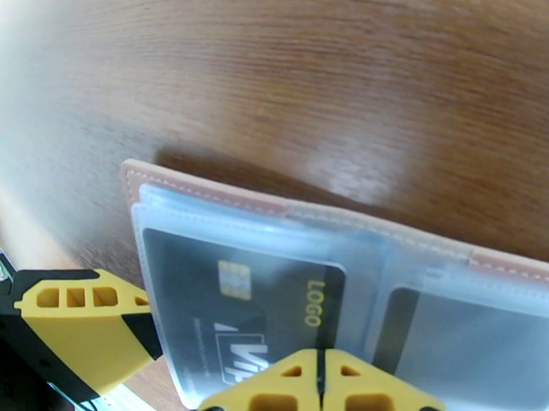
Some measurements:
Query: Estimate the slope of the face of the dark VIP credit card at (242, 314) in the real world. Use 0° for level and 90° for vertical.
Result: 10 degrees
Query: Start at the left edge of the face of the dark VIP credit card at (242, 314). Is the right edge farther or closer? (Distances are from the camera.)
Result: closer
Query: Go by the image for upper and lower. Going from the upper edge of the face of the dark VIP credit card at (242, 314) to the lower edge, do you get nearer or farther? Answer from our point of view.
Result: farther
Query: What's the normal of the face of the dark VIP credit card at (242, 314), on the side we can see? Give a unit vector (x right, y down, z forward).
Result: [-0.35, 0.32, -0.88]
